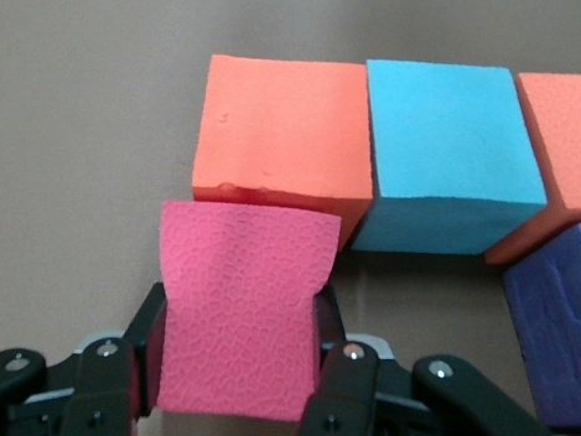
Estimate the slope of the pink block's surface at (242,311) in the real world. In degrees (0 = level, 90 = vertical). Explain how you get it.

Normal (right, down, forward): [0.09, -0.29, -0.95]
Up: [0.07, -0.36, -0.93]
Result: 4 deg.

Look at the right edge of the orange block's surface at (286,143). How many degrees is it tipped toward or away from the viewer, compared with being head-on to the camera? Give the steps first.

Normal (right, down, forward): [0.09, -0.39, -0.92]
Result: 5 deg away.

